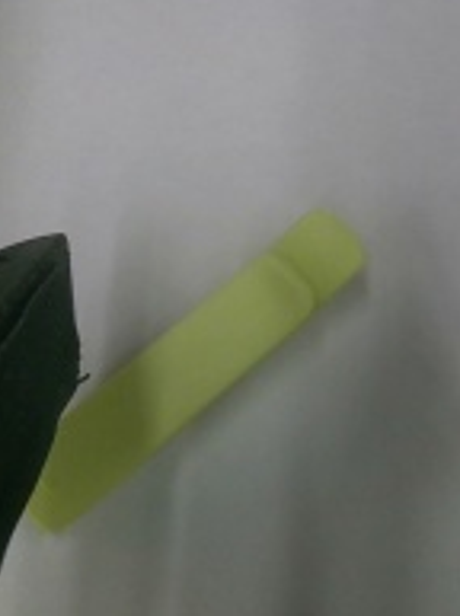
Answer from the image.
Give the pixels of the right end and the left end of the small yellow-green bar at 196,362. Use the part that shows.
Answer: 351,229 and 25,509
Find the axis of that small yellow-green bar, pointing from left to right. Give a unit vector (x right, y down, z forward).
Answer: [0.76, -0.65, 0.07]
